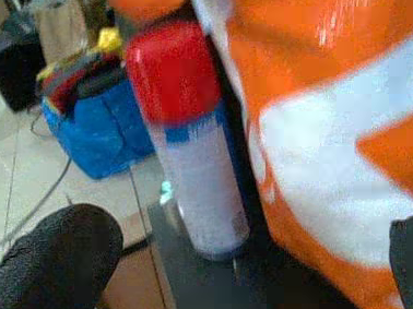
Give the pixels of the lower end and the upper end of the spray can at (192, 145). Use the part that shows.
(225, 258) and (157, 26)
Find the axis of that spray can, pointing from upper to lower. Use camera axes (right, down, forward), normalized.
x=0.21, y=0.78, z=0.59
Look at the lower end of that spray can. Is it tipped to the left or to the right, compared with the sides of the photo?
Right.
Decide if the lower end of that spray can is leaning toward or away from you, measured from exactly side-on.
Away.
